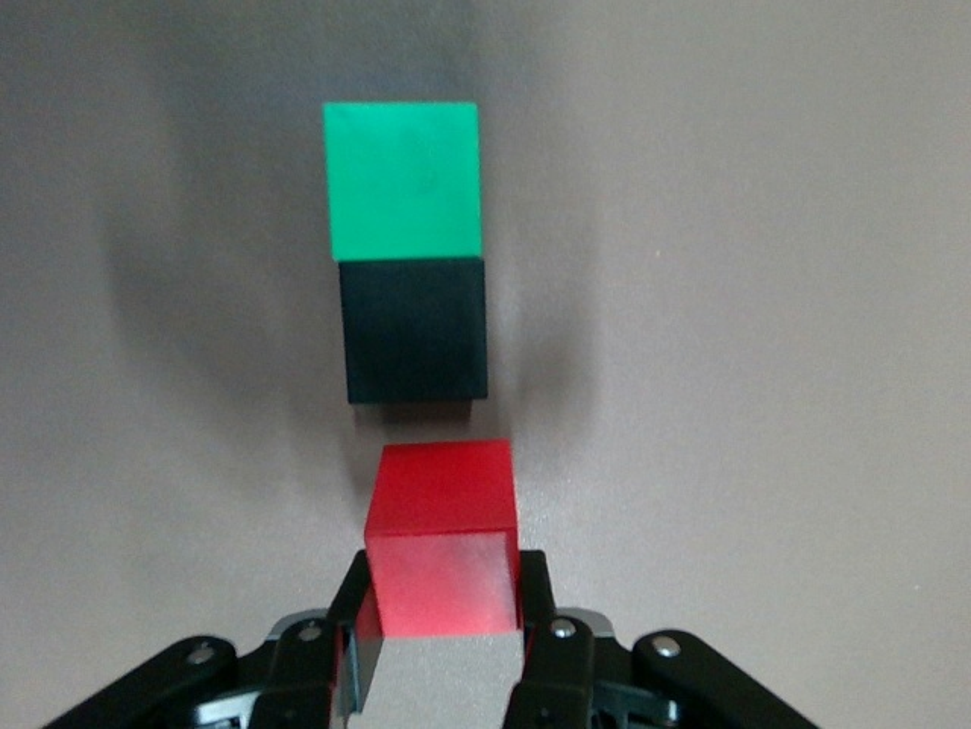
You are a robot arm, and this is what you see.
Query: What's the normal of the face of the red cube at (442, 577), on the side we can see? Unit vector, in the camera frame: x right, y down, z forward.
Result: x=0.03, y=0.38, z=-0.93
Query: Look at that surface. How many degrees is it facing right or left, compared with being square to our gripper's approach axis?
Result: right by 1 degree
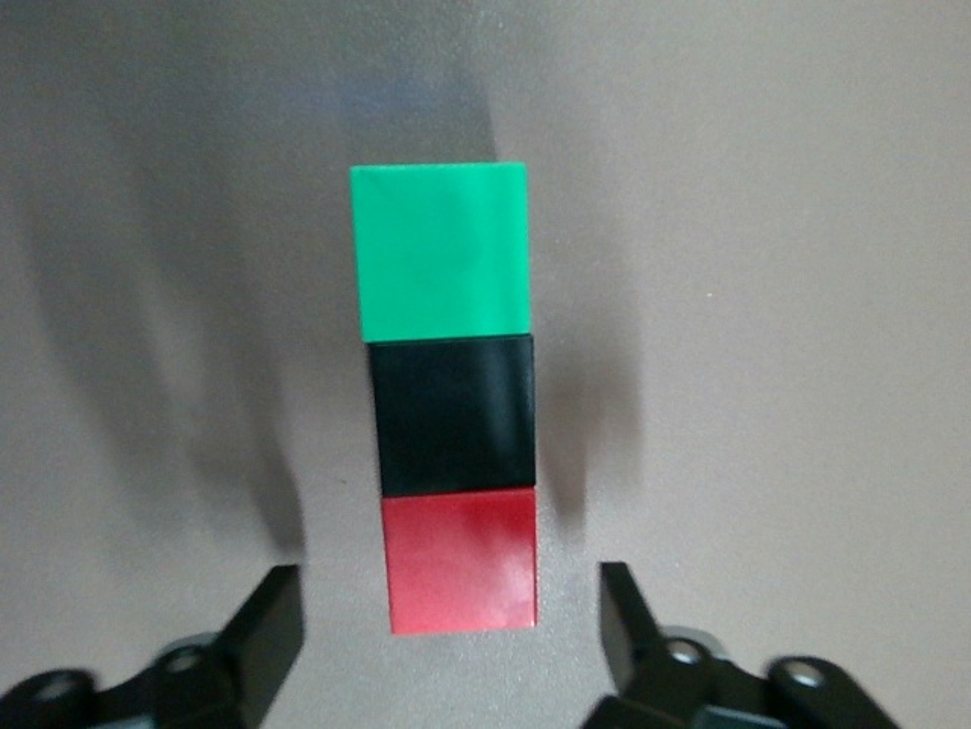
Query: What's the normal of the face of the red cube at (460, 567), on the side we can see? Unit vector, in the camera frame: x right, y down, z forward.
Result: x=0.10, y=0.22, z=-0.97
